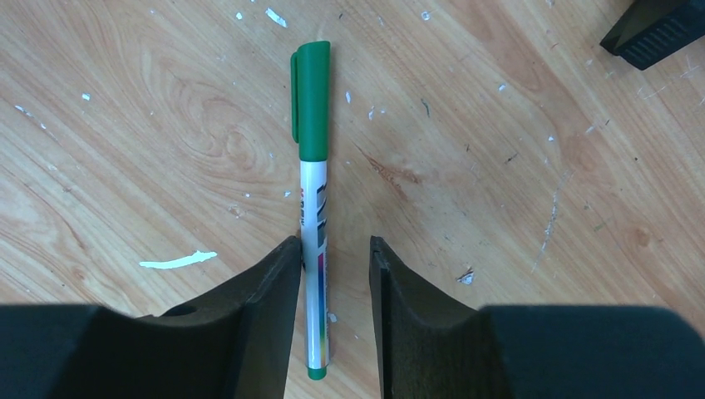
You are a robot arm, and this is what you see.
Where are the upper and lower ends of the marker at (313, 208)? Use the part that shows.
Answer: (308, 41) and (319, 379)
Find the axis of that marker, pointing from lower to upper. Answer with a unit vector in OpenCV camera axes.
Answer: (0.00, -0.96, -0.28)
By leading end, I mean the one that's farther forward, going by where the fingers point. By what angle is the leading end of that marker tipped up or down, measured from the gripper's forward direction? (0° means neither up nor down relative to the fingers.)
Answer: Up by 56°.
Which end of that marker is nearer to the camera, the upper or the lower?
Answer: Upper.
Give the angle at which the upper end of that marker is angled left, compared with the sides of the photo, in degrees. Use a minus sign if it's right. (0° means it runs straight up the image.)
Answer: 2
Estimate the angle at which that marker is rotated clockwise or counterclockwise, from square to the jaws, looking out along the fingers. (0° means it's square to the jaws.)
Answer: 0°.
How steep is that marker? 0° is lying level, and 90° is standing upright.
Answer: 0°.
